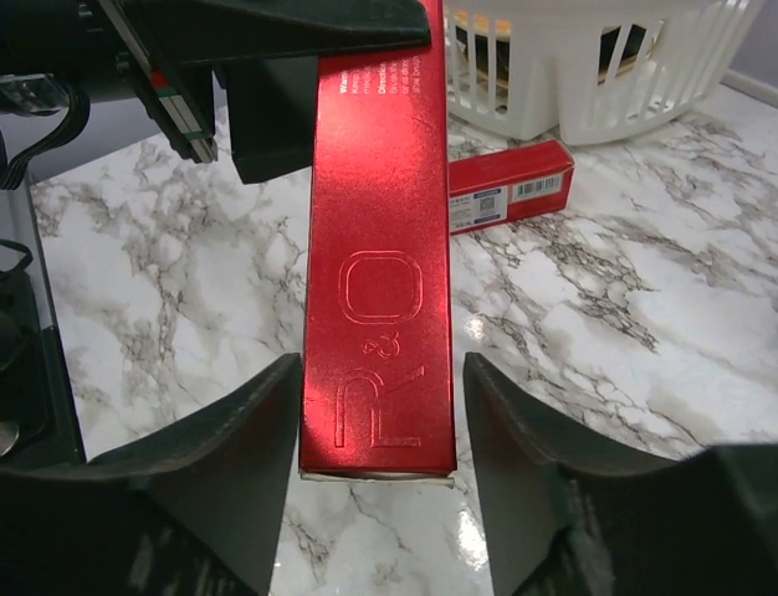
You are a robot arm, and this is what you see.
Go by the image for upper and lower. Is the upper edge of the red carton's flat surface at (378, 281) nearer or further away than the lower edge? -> Further away.
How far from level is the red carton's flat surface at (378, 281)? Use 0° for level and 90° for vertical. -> 24°.
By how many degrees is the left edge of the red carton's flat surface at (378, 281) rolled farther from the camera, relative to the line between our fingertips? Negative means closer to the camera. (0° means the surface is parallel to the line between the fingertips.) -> 1
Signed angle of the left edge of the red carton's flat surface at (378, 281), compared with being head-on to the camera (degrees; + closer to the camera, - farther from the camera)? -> -4
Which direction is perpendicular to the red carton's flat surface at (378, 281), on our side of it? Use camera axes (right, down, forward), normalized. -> [-0.04, -0.25, -0.97]
